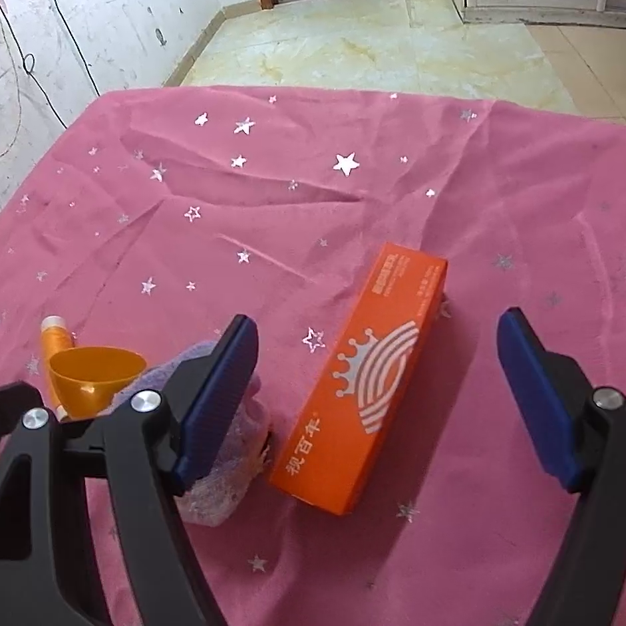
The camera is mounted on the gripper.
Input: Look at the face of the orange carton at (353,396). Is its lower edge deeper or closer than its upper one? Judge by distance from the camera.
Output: Closer
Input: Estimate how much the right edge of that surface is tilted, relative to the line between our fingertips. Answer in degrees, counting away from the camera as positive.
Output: -6
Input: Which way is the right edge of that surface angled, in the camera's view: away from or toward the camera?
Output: Toward
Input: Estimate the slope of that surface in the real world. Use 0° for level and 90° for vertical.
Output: 1 deg
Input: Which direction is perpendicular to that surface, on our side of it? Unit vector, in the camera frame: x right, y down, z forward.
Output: x=-0.22, y=-0.42, z=-0.88
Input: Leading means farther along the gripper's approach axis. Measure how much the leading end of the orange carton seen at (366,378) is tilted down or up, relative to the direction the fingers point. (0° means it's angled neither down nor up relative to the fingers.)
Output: 39 deg up
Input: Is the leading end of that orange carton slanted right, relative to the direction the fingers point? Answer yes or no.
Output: Yes
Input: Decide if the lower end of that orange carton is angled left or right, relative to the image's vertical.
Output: Left
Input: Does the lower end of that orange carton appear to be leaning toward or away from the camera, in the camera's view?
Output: Toward
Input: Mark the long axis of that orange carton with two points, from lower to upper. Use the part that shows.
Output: (307,502) and (421,250)
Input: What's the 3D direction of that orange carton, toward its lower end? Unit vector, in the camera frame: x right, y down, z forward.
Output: x=-0.45, y=0.84, z=-0.29
